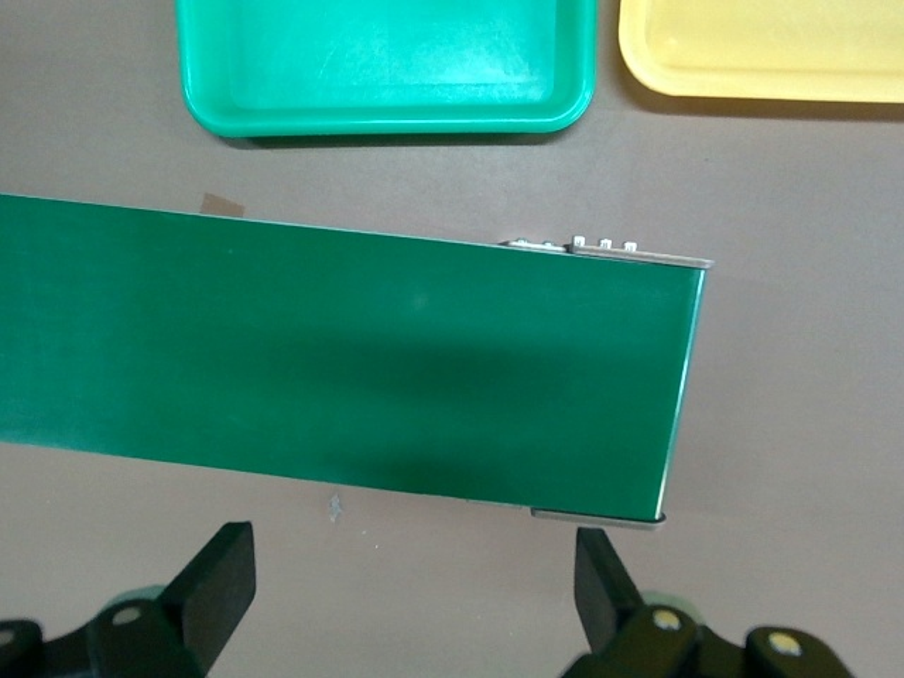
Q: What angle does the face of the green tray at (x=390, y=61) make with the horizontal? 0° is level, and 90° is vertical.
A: 1 deg
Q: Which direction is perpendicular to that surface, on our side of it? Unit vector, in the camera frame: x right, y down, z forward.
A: [-0.06, 0.15, -0.99]
